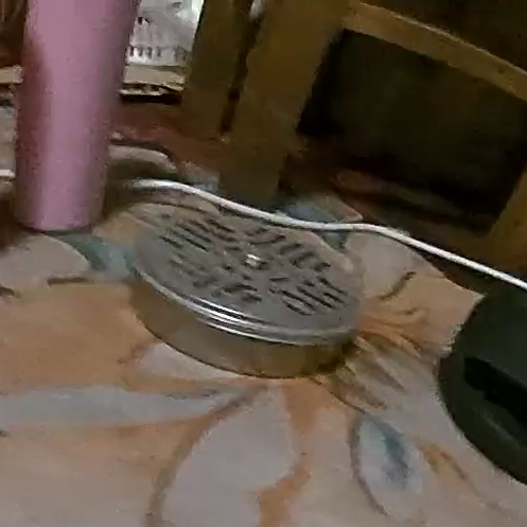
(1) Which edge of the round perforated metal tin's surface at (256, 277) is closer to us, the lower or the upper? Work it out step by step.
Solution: Normal (right, down, forward): (0.28, -0.85, -0.45)
Result: Lower
